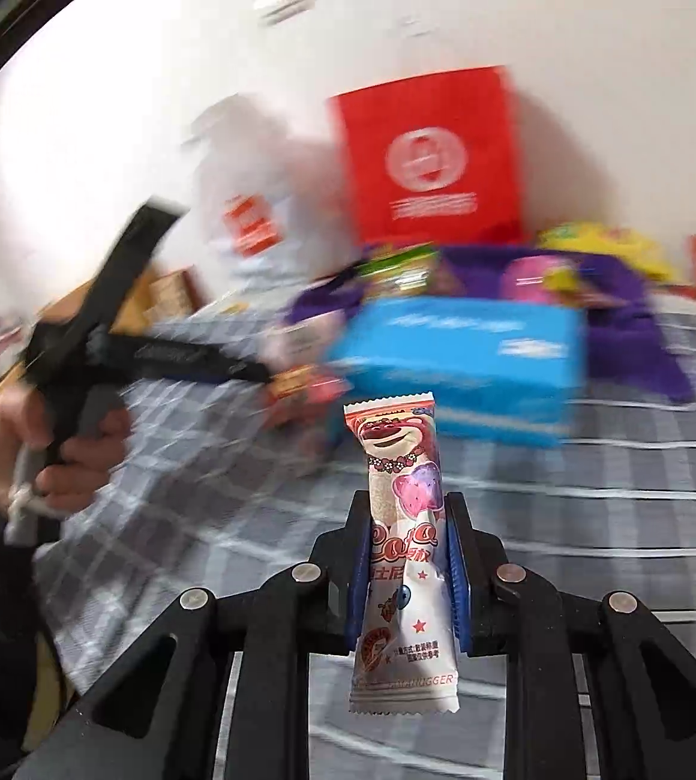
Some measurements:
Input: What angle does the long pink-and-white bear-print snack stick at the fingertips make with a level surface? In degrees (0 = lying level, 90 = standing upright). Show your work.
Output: Ends: upper column 400, row 393; lower column 411, row 714
Axis, lower to upper (right, down, forward): (0.08, -0.70, 0.71)
Up: (-0.26, -0.76, -0.59)
Result: 5 degrees
